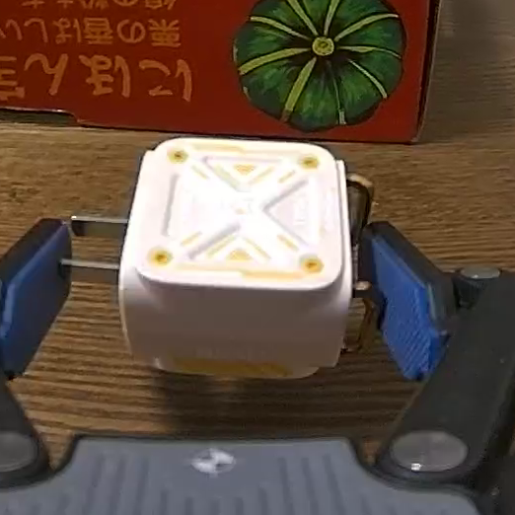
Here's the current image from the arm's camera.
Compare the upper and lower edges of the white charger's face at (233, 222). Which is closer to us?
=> Lower.
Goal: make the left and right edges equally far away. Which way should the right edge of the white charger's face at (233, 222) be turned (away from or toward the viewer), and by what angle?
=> Turn it 1° toward the viewer.
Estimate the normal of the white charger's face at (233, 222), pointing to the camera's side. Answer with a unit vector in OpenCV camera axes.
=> x=0.03, y=-0.63, z=-0.78
